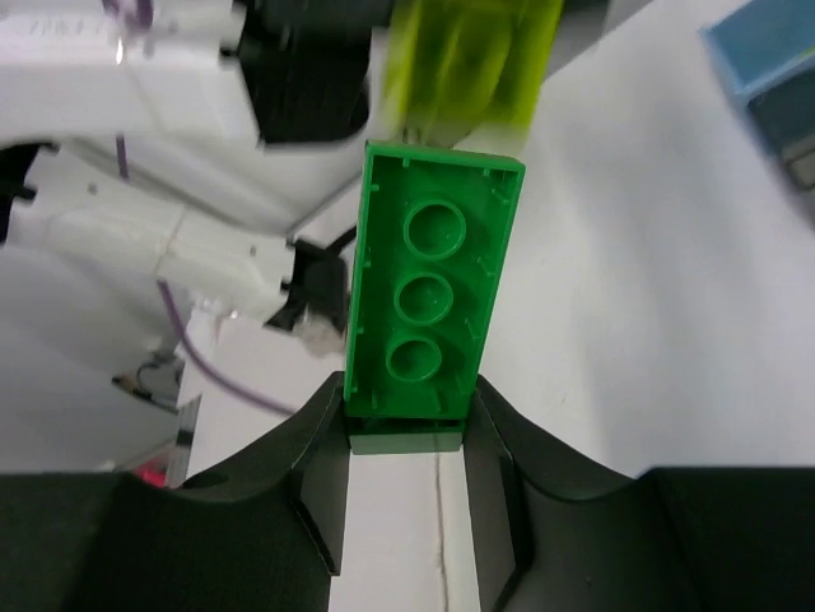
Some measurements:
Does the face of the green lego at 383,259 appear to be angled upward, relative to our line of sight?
no
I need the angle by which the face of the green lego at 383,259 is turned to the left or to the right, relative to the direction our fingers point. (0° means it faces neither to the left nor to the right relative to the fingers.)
3° right
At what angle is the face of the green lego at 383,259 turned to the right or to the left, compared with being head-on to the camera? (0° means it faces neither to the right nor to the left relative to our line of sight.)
0°
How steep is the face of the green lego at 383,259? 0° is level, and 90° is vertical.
66°
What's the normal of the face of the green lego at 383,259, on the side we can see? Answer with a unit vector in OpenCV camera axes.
[0.05, 0.37, -0.93]
